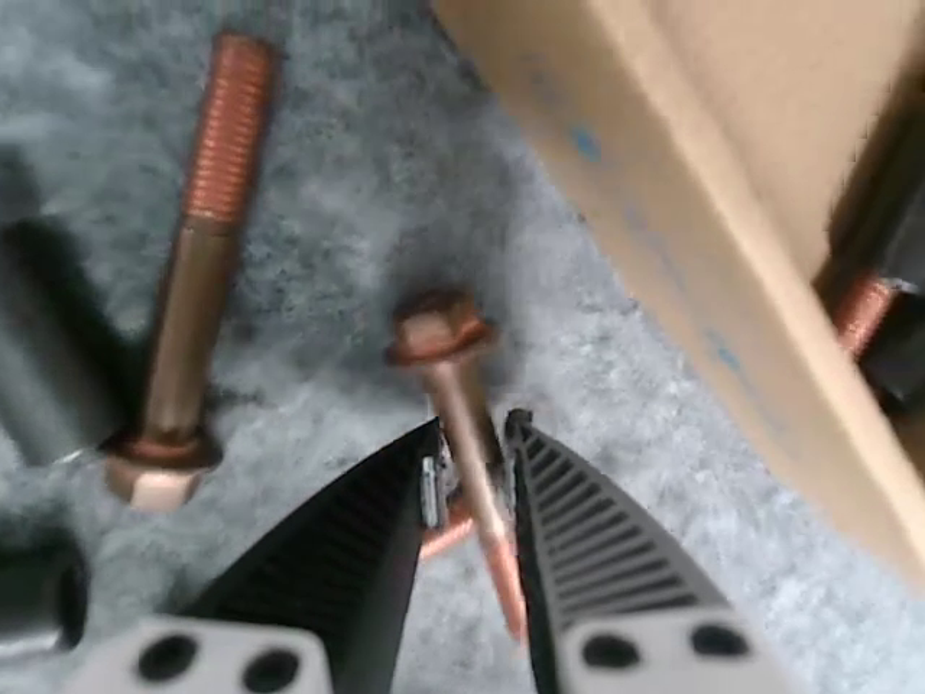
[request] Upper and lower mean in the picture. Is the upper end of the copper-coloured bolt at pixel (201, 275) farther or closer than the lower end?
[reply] closer
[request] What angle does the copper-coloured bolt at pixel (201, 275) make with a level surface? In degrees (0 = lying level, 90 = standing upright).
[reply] 1°
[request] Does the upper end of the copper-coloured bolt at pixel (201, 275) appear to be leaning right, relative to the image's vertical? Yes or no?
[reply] yes
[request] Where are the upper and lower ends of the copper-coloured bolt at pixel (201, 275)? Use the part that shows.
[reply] (249, 38) and (152, 509)
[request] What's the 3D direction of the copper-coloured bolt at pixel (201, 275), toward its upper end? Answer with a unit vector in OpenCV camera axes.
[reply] (0.29, -0.93, -0.23)
